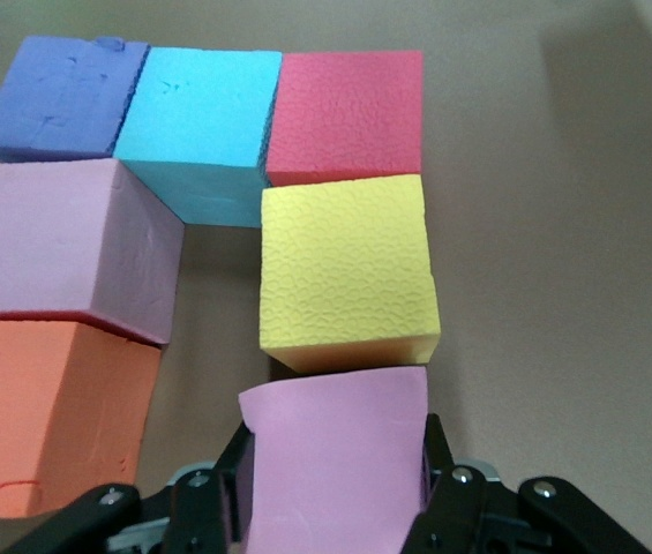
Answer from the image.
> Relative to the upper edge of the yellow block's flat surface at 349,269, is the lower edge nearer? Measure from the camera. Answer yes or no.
Yes
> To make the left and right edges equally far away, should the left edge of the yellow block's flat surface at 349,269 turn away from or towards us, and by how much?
Turn it 6 degrees towards us
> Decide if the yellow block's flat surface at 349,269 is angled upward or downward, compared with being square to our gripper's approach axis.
Up
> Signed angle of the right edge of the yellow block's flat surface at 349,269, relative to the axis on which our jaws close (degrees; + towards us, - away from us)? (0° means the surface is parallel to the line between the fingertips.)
3
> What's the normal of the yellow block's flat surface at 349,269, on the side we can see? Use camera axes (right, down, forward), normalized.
[-0.14, -0.35, -0.93]
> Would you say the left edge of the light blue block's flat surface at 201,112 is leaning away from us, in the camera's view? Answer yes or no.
Yes
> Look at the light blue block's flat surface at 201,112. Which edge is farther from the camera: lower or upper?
Upper
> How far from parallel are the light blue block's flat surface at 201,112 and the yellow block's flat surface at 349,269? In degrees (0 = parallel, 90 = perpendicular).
1 degree
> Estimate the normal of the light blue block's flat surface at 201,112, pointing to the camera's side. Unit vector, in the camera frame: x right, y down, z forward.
[-0.15, -0.34, -0.93]
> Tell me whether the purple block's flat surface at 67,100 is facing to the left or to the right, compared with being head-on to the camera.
Left
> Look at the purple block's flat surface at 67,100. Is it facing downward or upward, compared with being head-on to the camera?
Up
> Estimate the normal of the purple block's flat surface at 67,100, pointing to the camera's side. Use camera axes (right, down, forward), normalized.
[-0.16, -0.33, -0.93]
